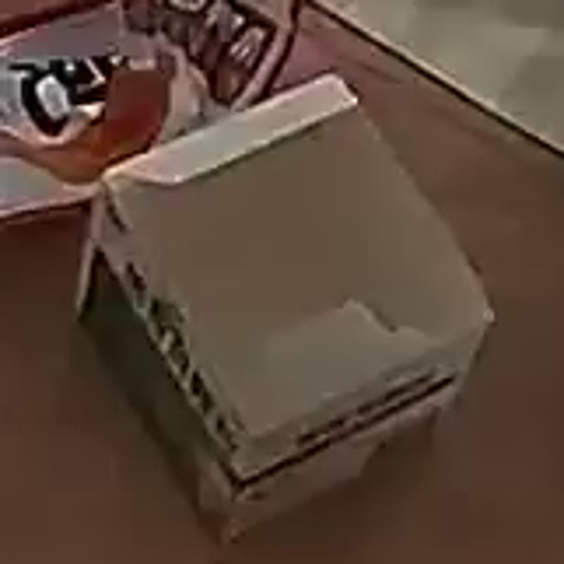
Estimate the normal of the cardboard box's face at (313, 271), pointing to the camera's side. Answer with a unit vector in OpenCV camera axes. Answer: (0.16, -0.35, -0.92)
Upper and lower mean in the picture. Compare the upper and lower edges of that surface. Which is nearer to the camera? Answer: The lower edge
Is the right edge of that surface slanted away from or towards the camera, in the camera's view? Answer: Away
